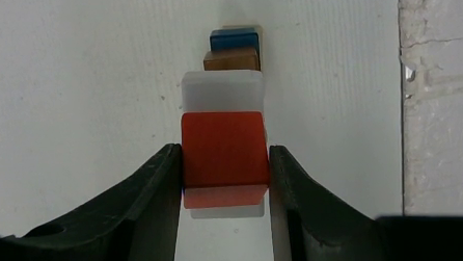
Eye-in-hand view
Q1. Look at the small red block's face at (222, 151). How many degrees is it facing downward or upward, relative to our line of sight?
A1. Up by 15°.

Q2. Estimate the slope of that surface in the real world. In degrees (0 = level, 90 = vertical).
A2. 39°.

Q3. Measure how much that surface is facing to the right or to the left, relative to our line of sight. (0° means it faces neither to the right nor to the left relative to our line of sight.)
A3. Right by 2°.

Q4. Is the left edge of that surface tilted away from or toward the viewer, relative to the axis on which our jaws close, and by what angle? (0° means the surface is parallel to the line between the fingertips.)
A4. Toward by 3°.

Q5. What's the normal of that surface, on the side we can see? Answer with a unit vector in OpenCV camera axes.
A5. (0.05, -0.31, -0.95)

